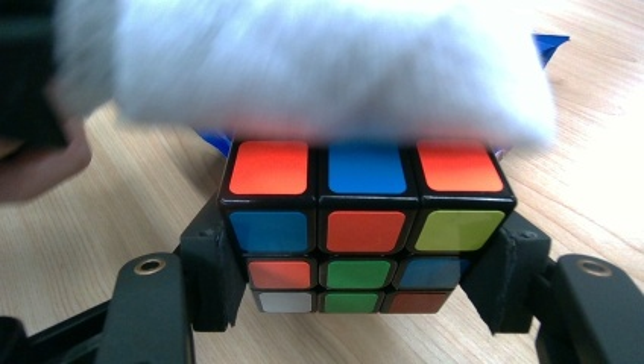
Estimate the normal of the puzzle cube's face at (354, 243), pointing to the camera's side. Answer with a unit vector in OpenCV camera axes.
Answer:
x=0.01, y=0.70, z=-0.72
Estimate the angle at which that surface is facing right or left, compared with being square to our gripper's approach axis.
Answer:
1° right
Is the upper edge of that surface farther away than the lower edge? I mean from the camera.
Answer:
No
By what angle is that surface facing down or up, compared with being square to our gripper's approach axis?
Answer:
27° down
